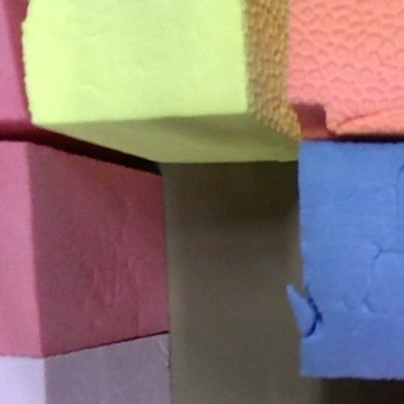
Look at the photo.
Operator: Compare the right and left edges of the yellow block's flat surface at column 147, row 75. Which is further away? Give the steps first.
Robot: Normal (right, down, forward): x=-0.48, y=-0.07, z=-0.88
Result: the left edge
